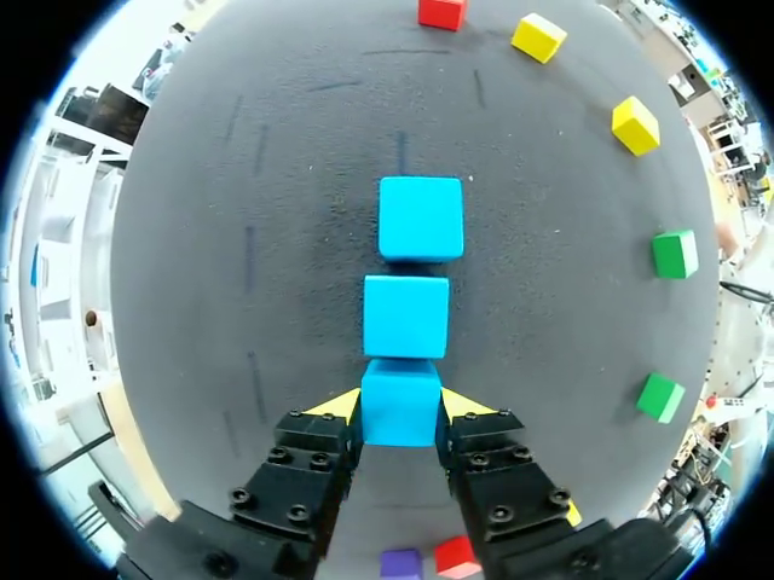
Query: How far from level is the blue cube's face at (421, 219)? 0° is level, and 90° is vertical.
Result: 1 degree
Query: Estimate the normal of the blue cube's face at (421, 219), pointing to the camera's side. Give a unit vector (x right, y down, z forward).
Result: x=-0.09, y=0.03, z=-1.00
